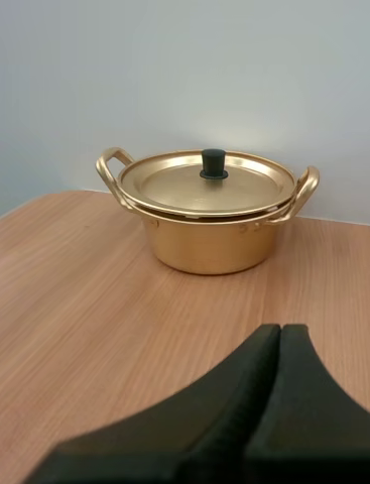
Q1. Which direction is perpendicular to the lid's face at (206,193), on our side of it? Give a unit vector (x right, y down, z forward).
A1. (-0.07, -0.87, -0.49)

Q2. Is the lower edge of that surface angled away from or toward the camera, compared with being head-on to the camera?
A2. toward

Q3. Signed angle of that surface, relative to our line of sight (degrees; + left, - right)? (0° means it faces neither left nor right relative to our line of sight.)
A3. 4

